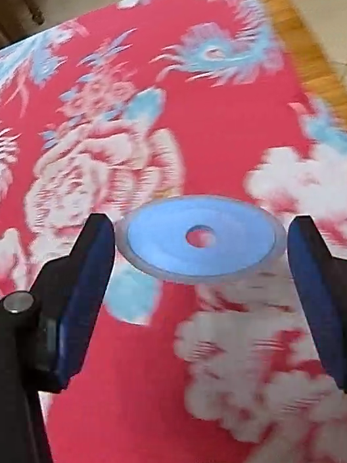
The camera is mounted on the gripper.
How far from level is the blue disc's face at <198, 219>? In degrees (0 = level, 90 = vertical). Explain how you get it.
Normal (right, down, forward): x=-0.08, y=-0.33, z=-0.94
Up: x=-0.32, y=-0.42, z=-0.85
Result: 16 degrees
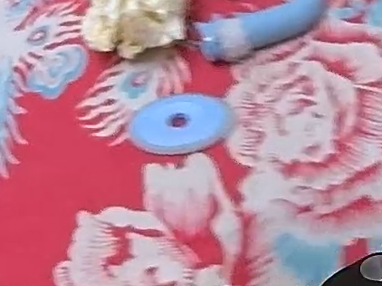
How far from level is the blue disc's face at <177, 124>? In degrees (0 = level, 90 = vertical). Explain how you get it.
Normal (right, down, forward): x=-0.29, y=-0.48, z=-0.83
Up: x=-0.28, y=-0.49, z=-0.83
Result: 1 degree
